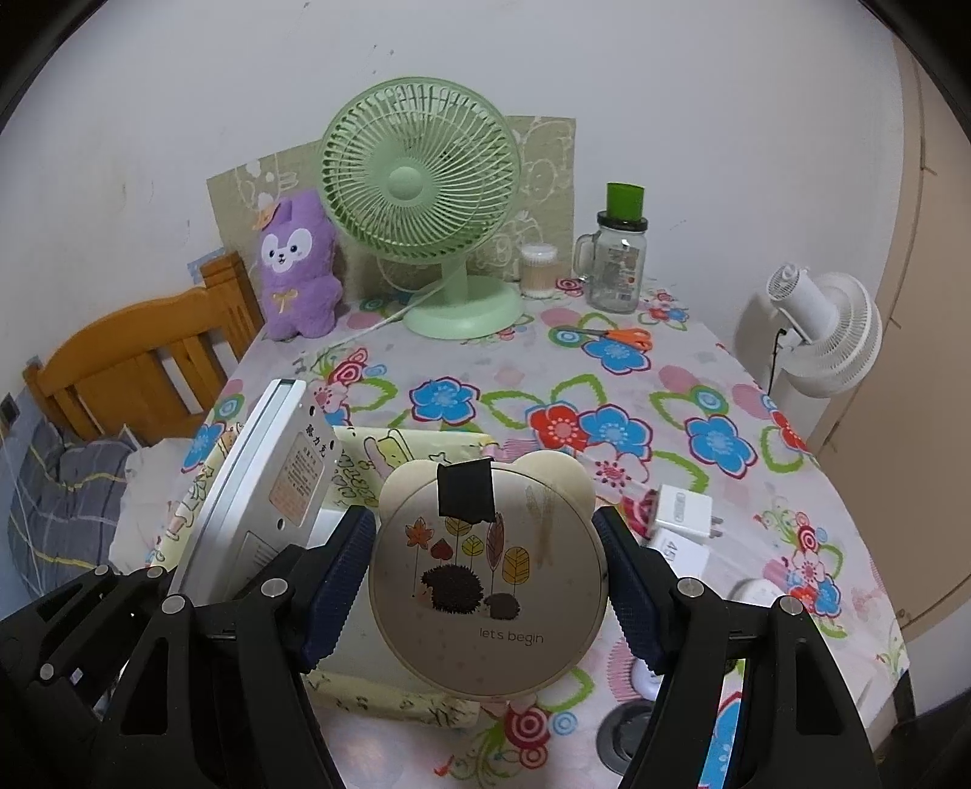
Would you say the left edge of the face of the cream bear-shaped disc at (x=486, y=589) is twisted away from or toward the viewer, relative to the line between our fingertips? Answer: away
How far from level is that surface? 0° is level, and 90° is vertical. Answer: 28 degrees
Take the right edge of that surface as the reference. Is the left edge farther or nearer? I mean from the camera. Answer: farther
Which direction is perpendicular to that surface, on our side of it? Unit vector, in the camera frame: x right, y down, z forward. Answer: (-0.24, -0.40, -0.88)
